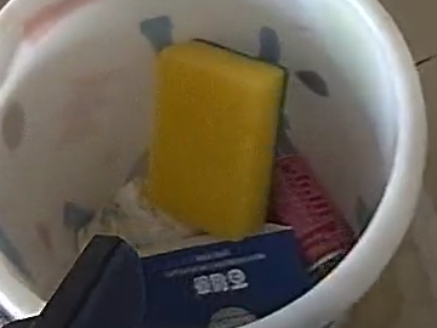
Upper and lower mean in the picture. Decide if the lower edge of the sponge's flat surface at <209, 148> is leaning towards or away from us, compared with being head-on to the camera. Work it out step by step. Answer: Normal (right, down, forward): (-0.50, 0.32, -0.81)
Result: away
